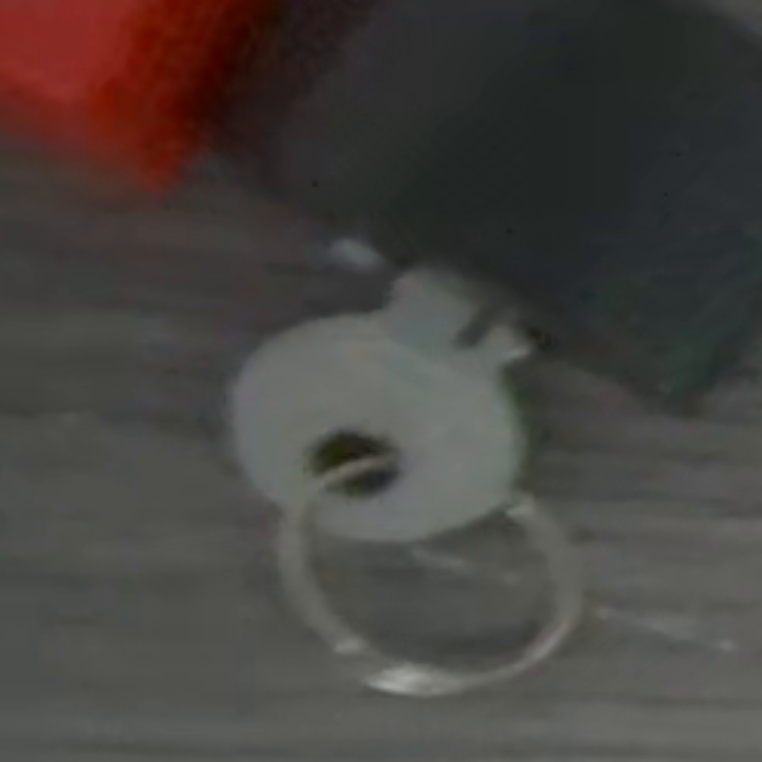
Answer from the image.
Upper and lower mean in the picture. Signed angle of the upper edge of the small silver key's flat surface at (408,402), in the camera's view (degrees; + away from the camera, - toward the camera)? 11
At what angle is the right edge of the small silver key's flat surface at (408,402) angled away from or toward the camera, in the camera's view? Toward by 14°
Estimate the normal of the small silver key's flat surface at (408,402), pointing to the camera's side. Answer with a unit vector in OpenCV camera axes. x=-0.25, y=-0.19, z=-0.95
